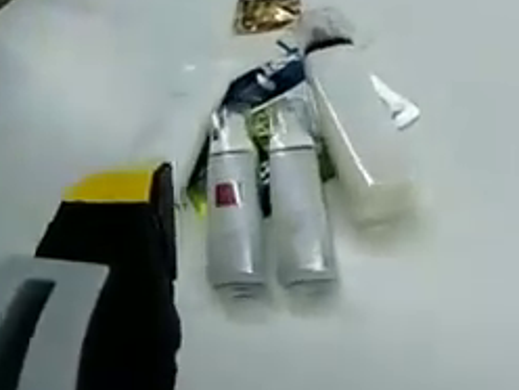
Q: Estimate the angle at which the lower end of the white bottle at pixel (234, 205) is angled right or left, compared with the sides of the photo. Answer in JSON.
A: {"direction": "right", "degrees": 2}
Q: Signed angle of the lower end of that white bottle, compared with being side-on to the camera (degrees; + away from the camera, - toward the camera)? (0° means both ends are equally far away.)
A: -33
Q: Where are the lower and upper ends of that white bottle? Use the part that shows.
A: (239, 296) and (232, 113)
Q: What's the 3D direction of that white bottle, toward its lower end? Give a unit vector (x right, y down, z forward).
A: x=0.05, y=0.84, z=-0.54
